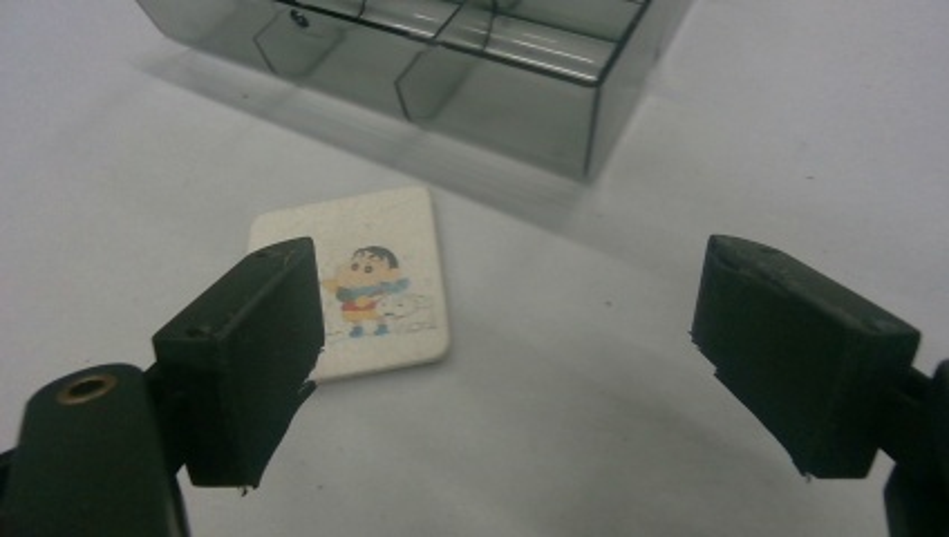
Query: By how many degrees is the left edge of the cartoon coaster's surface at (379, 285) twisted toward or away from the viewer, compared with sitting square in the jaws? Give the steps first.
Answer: Normal (right, down, forward): [-0.08, -0.47, -0.88]
Line between the fingertips: [1.00, 0.01, 0.01]
Result: Away by 5 deg
